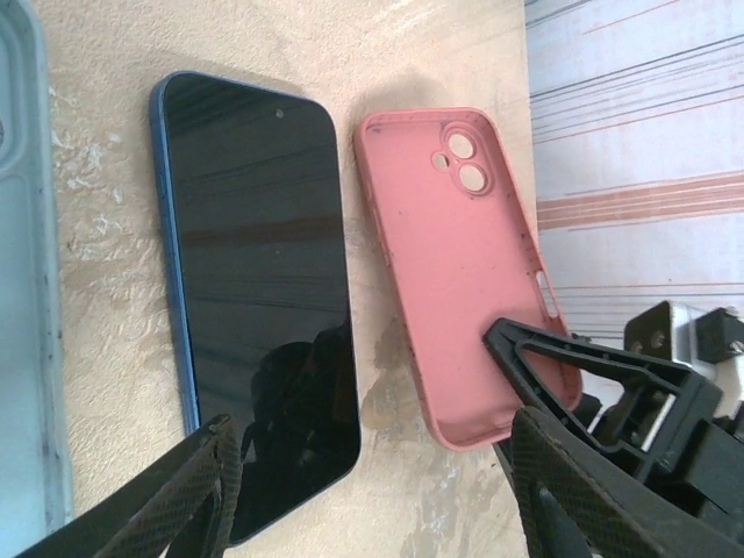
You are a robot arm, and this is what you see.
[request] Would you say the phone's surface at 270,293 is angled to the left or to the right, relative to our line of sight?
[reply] Right.
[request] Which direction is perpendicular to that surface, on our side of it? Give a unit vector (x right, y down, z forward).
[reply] [0.77, -0.02, -0.63]
